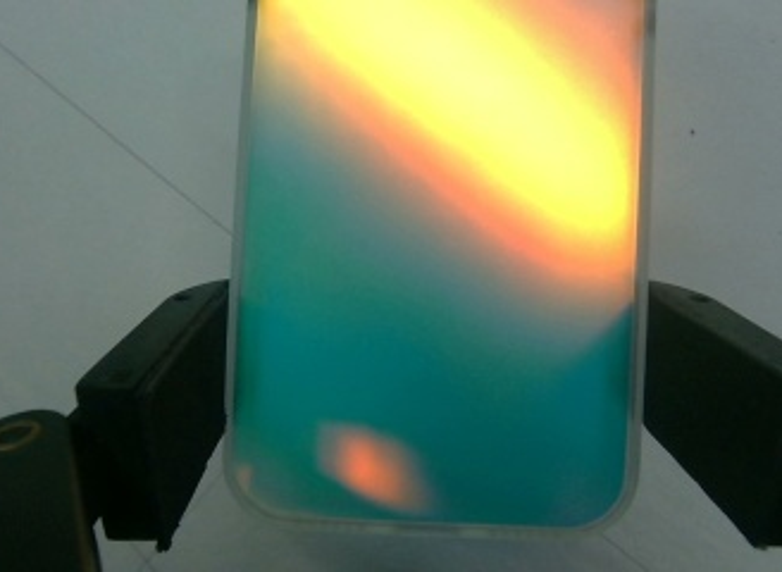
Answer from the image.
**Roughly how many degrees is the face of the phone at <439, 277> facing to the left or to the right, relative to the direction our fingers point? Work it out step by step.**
Normal (right, down, forward): (-0.04, -0.01, -1.00)
Fingers: (-0.02, -0.31, 0.95)
Result: 4° to the left.

